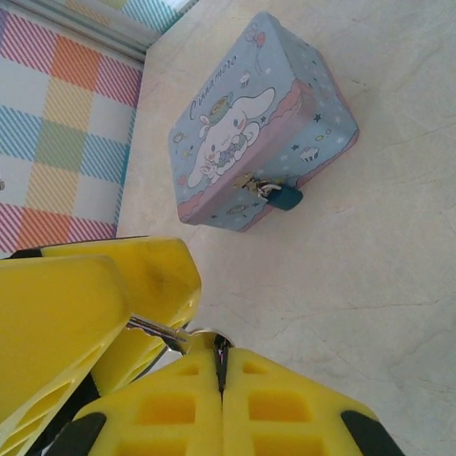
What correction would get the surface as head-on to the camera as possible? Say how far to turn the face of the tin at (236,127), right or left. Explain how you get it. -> Normal (right, down, forward): (-0.78, -0.17, -0.60)
Result: turn it 54 degrees right
